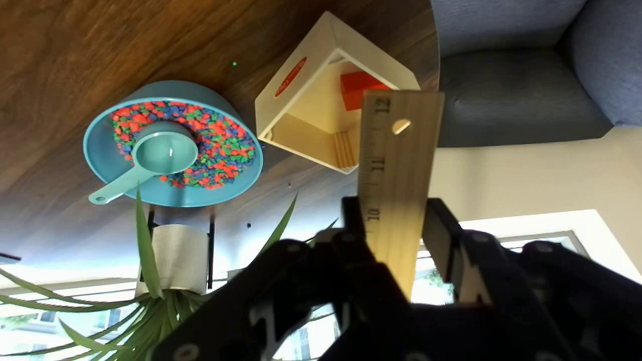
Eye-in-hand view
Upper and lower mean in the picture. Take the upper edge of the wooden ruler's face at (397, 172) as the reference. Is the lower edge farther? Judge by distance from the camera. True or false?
True.
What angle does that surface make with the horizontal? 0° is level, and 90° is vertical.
34°.
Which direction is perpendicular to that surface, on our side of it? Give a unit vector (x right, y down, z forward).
[-0.01, 0.37, -0.93]
